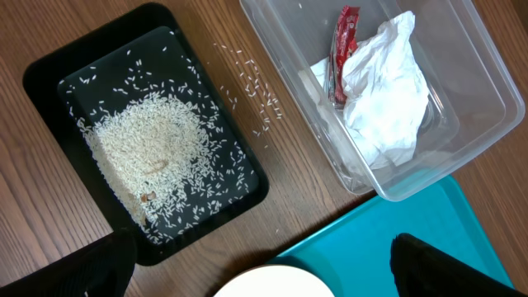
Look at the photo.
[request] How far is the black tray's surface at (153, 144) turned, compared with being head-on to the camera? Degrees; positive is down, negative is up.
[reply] -1
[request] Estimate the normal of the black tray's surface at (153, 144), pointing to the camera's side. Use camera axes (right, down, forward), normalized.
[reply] (0.10, 0.00, -1.00)
